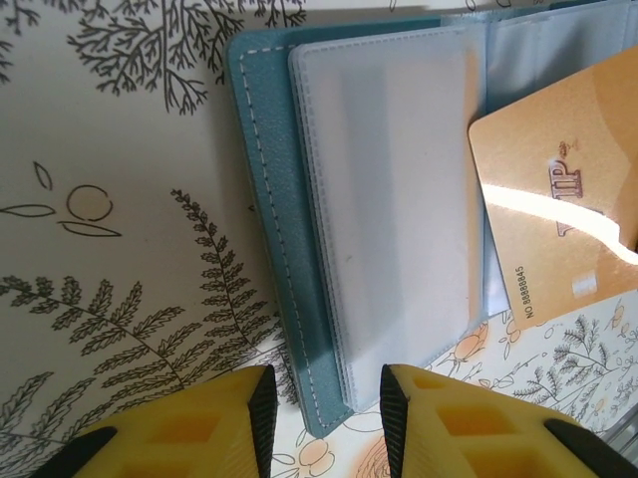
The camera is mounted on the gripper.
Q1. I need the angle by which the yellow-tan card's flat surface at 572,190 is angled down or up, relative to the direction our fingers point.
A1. 1 degree down.

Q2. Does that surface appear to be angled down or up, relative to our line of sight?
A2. Down.

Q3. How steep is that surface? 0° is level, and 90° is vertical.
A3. 24 degrees.

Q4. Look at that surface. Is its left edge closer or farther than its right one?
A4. Closer.

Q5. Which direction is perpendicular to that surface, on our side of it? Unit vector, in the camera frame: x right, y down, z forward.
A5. x=0.10, y=0.44, z=-0.89

